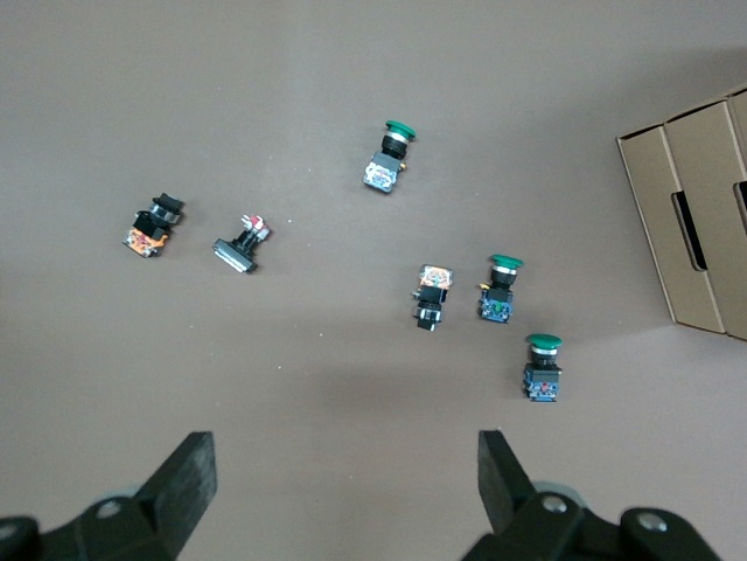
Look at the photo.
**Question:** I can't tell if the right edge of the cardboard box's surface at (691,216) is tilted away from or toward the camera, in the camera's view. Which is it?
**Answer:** toward the camera

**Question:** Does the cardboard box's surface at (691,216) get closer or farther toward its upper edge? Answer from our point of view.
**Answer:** closer

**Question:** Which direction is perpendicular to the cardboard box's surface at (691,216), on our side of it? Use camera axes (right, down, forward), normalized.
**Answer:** (-0.94, 0.34, 0.02)

